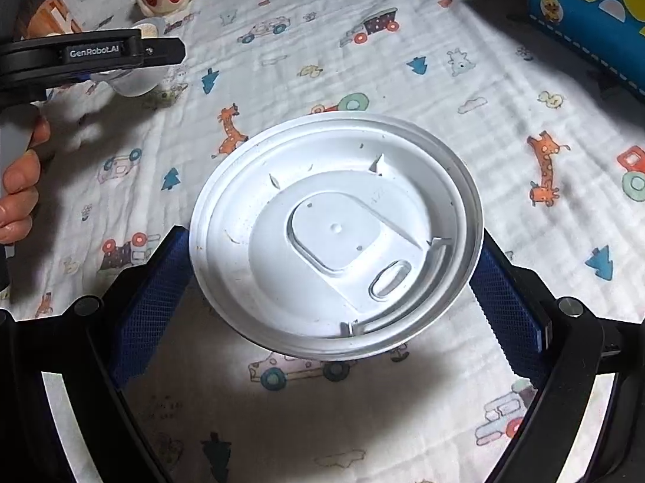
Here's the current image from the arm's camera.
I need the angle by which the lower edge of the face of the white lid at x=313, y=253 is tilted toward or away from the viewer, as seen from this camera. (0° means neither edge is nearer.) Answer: 20° toward the viewer
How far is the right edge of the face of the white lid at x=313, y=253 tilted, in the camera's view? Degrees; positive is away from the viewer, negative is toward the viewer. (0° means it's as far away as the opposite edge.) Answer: -5
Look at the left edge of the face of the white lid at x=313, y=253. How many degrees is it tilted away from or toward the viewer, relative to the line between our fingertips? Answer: 3° away from the viewer
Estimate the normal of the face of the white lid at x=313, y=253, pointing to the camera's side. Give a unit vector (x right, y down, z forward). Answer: [-0.06, -0.37, -0.93]
